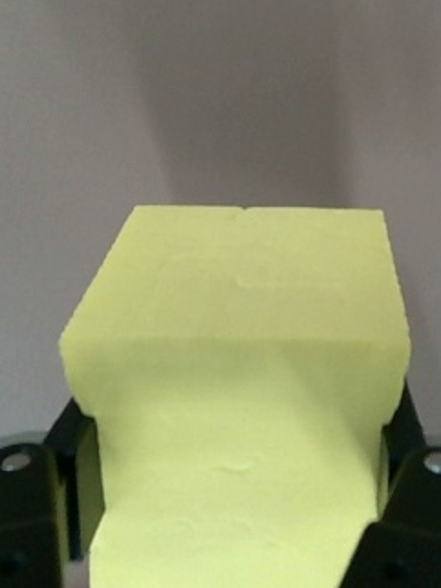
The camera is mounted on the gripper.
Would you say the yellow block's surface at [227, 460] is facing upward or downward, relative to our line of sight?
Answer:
Downward.
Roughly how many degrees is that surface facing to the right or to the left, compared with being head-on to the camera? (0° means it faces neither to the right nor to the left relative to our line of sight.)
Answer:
6 degrees to the left.
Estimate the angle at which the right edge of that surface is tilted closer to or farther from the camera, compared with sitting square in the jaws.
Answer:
0 degrees.
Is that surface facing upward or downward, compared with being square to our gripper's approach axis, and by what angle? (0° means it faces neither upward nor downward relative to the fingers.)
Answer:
16 degrees downward.
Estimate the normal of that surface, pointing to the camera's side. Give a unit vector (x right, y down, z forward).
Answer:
(-0.09, 0.52, -0.85)
